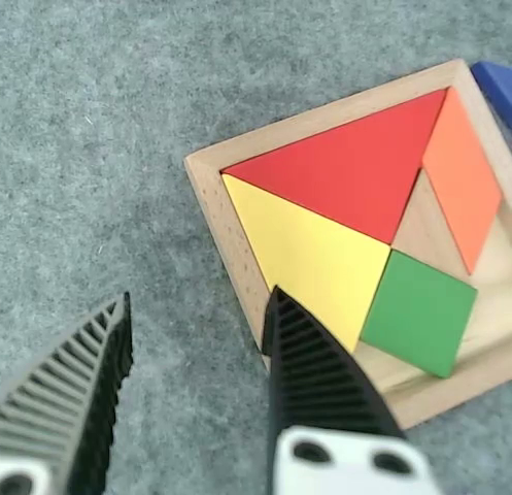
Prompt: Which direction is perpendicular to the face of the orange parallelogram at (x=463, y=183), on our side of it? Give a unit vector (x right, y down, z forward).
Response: (0.23, -0.10, -0.97)

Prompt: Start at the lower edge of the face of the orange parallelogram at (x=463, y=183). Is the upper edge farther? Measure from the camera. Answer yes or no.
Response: yes

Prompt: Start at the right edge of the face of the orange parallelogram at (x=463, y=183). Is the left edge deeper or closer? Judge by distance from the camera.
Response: closer

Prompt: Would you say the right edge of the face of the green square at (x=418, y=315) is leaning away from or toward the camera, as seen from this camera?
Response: away

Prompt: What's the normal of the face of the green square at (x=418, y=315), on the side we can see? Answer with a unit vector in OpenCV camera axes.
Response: (0.22, -0.11, -0.97)

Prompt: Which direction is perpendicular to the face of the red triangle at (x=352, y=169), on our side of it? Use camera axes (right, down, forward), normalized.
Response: (0.22, -0.11, -0.97)

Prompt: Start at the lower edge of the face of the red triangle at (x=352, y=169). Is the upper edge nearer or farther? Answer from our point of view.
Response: farther

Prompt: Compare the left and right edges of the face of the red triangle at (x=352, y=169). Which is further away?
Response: right

